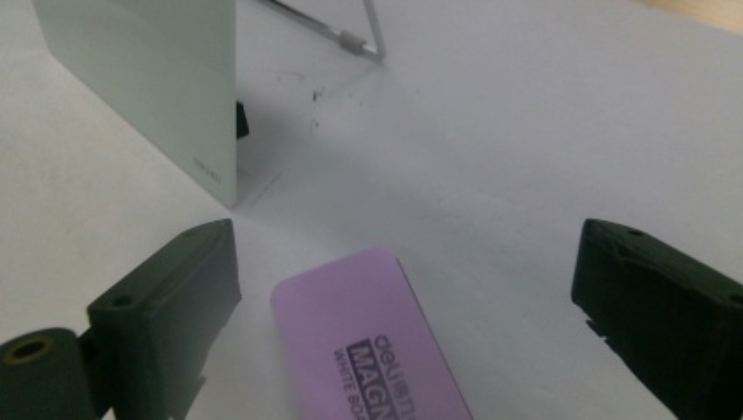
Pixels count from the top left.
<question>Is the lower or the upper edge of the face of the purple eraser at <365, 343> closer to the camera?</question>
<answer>lower</answer>
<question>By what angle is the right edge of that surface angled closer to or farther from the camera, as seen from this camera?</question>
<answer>4 degrees closer</answer>
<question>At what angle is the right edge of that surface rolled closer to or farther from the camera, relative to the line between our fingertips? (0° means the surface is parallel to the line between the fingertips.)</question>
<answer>3 degrees closer</answer>
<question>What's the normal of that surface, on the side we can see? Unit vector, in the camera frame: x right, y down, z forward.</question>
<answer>x=-0.05, y=-0.53, z=-0.85</answer>
